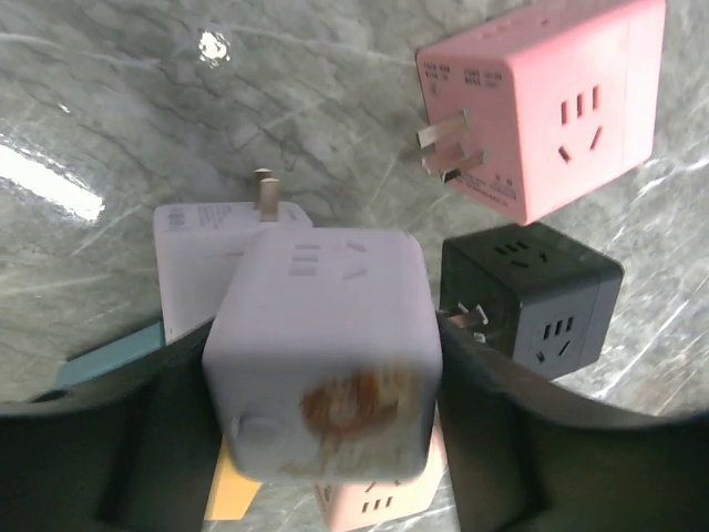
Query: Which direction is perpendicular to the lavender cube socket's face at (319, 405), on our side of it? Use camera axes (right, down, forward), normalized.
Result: [-0.02, 0.43, -0.90]
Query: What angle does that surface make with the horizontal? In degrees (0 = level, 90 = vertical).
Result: 23°
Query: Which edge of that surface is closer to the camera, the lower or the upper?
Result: The upper edge
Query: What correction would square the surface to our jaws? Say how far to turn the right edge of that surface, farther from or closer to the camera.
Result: Turn it farther from the camera by 1°
